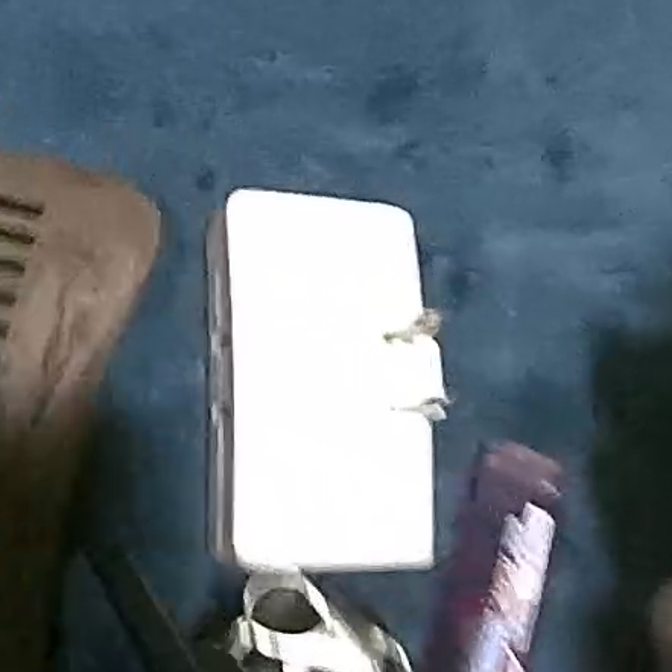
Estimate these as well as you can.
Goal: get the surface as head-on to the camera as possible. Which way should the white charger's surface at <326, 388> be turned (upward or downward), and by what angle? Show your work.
Normal (right, down, forward): [0.50, -0.28, -0.82]
Result: turn it downward by 15°
